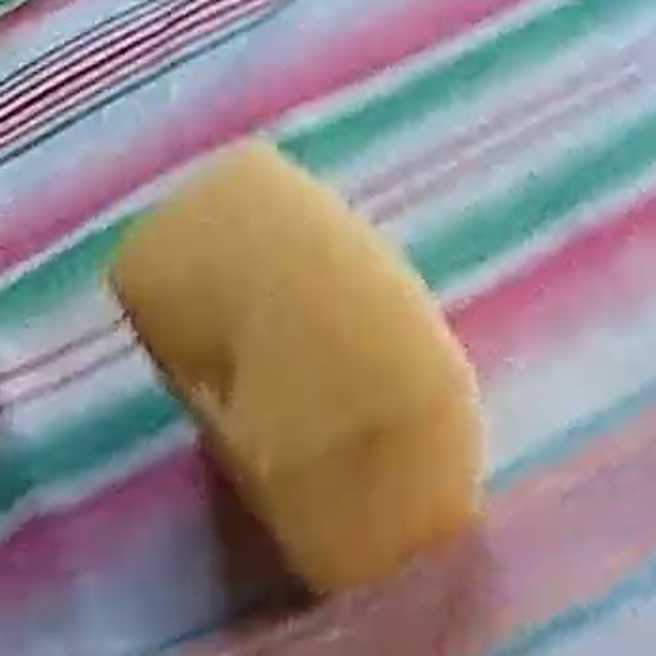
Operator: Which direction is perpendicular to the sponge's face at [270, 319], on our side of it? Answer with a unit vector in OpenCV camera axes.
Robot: [-0.35, -0.40, -0.85]
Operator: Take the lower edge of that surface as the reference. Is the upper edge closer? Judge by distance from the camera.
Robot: No.
